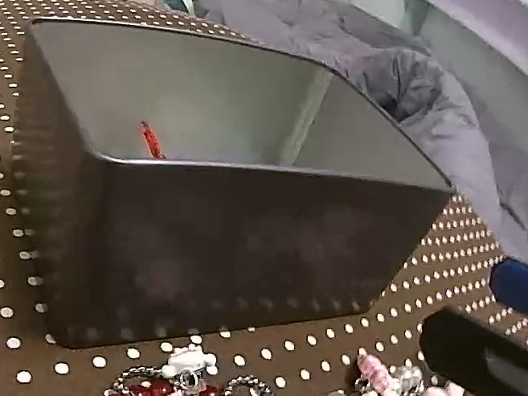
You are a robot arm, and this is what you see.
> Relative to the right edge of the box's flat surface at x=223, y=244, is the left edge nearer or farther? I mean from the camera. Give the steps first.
Normal (right, down, forward): [0.46, 0.64, -0.62]
Result: nearer
